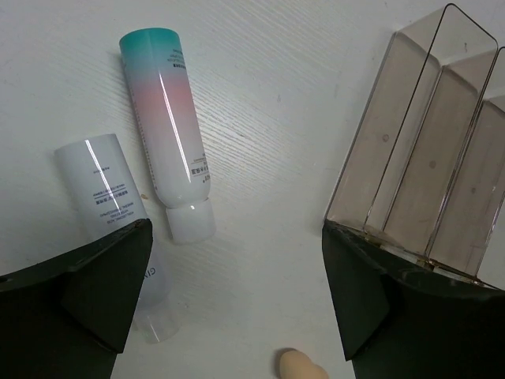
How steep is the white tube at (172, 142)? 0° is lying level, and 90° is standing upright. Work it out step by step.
Ends: upper (144, 29); lower (197, 241)
Axis, lower to upper (right, down, forward): [-0.21, -0.96, -0.18]
Up: [0.35, 0.07, -0.94]
Result: 2 deg
